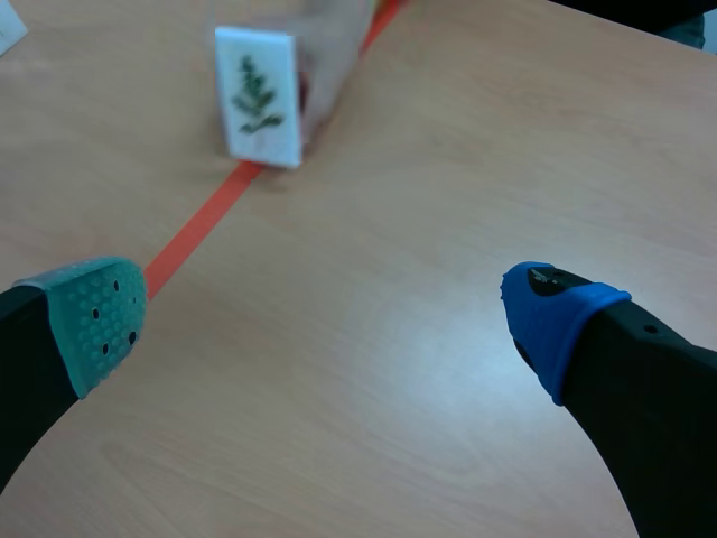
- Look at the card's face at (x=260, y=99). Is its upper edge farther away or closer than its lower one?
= Closer
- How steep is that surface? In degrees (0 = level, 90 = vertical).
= 70 degrees
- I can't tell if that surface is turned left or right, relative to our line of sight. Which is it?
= Left
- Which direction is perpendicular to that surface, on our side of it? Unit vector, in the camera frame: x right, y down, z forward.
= x=-0.22, y=0.64, z=-0.74
